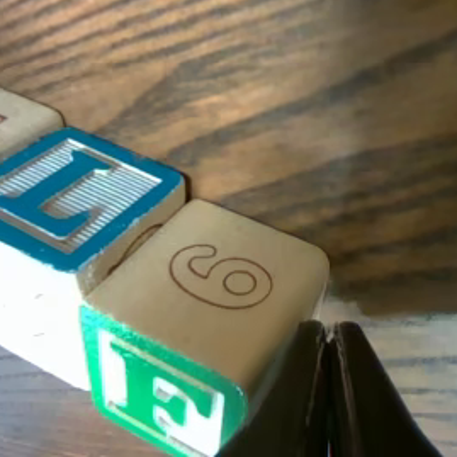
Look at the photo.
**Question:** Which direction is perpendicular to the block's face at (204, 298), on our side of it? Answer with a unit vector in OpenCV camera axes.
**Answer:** (0.05, -0.70, -0.71)

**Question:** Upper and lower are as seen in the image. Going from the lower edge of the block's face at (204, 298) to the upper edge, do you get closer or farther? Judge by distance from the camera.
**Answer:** farther

